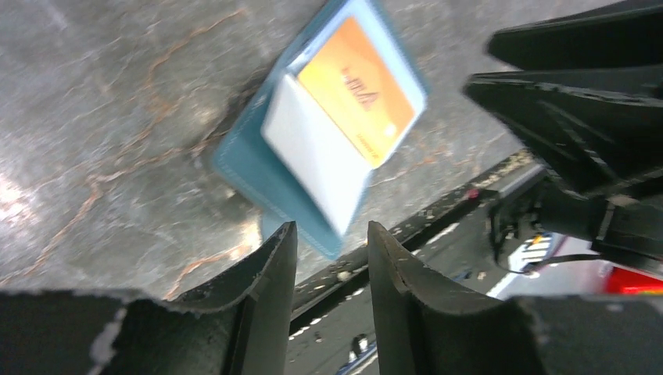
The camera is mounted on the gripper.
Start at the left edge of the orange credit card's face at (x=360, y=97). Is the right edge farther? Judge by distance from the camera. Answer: Yes.
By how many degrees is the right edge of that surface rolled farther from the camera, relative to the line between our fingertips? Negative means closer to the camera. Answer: 34
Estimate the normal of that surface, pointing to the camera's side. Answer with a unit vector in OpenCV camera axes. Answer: x=0.55, y=0.20, z=-0.81
